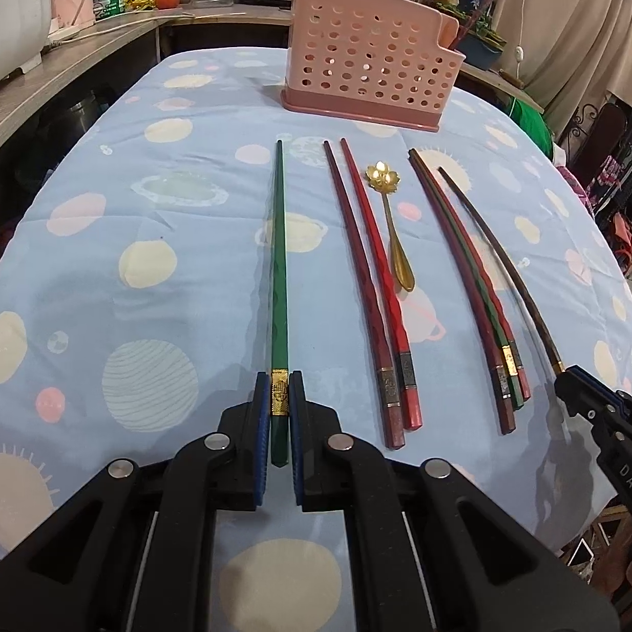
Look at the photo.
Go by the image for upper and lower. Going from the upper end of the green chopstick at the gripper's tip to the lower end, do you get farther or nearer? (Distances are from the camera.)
nearer

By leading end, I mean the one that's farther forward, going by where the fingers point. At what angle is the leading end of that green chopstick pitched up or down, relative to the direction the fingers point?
38° up

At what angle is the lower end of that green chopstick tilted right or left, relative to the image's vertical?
0°

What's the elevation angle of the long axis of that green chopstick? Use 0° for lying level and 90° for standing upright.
5°

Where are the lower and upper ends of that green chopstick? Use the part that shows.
(280, 466) and (278, 140)

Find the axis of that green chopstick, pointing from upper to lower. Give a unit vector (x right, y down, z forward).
(0.07, 0.84, -0.54)

